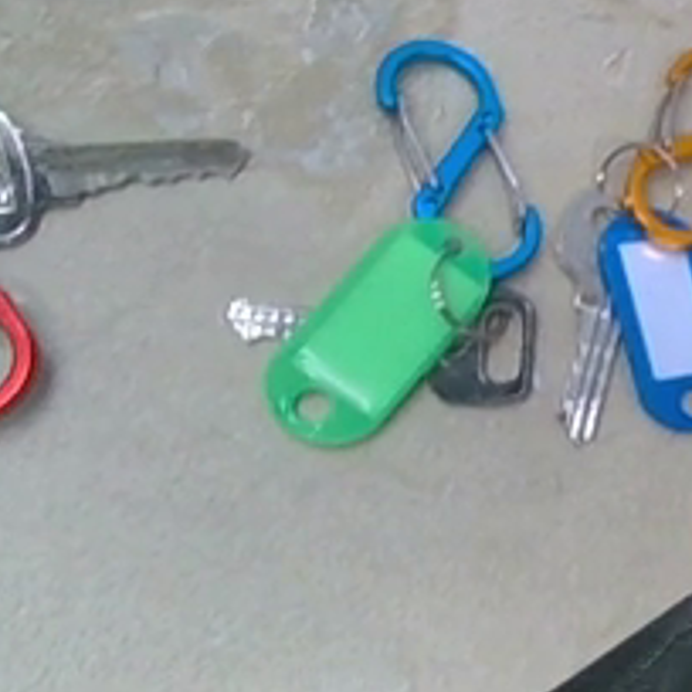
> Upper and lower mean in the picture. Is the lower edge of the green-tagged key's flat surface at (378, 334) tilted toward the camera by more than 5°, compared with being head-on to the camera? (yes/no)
Yes
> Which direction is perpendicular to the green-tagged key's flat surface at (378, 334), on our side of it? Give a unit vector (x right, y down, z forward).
[-0.04, -0.22, -0.98]
